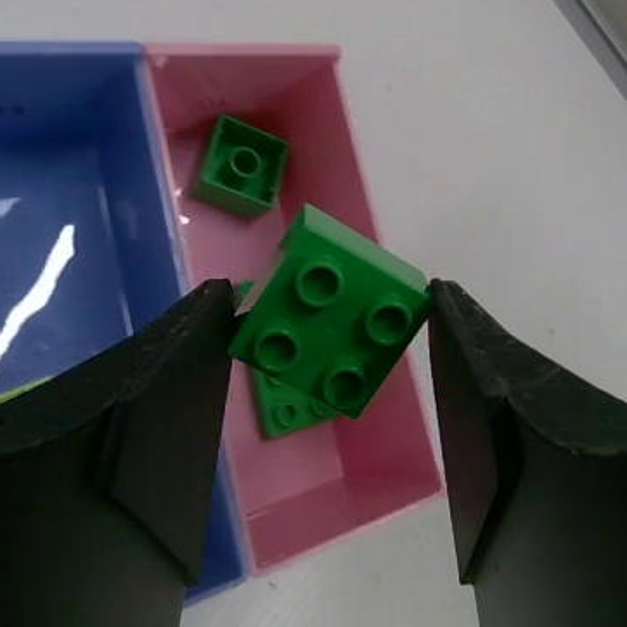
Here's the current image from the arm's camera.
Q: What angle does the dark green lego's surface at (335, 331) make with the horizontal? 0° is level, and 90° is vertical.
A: 38 degrees
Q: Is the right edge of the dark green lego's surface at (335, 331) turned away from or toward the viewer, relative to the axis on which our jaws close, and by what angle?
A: away by 4 degrees
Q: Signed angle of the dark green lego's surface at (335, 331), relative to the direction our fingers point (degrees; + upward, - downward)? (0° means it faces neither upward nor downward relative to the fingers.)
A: 39
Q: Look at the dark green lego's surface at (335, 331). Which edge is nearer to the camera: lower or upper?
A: upper
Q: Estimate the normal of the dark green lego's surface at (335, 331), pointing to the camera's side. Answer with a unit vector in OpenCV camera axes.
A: (0.02, 0.34, -0.94)
